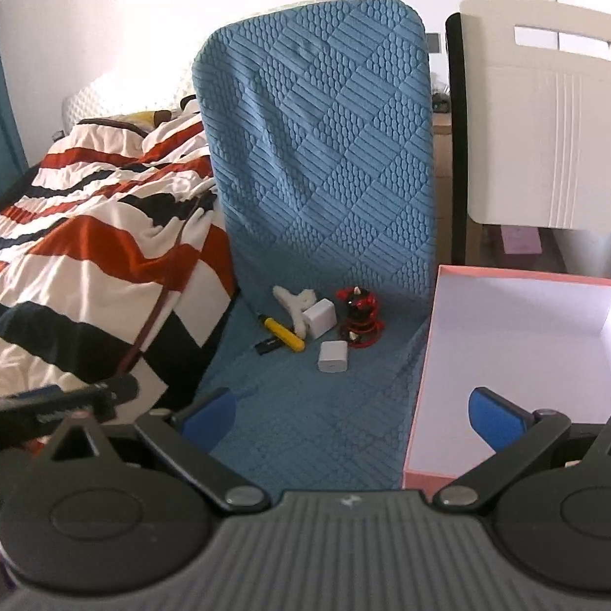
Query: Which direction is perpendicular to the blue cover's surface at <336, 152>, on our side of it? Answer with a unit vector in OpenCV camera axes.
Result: x=-0.34, y=0.56, z=-0.75
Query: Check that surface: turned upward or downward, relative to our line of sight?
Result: Downward
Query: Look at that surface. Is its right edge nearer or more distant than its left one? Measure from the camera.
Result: Nearer
